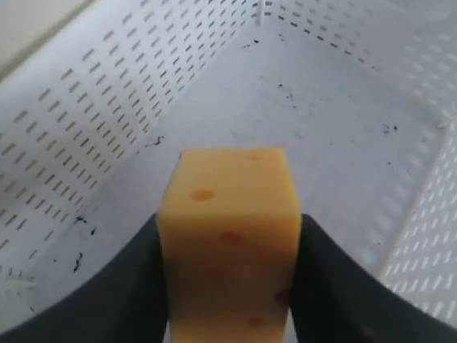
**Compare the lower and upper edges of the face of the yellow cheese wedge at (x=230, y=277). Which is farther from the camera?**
lower

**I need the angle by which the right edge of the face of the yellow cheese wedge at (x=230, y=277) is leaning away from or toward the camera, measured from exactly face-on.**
away by 3 deg

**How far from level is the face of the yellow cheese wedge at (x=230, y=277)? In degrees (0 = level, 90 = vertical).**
50 deg

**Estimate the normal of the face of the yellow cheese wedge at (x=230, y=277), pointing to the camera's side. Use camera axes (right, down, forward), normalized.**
(0.03, 0.51, -0.86)

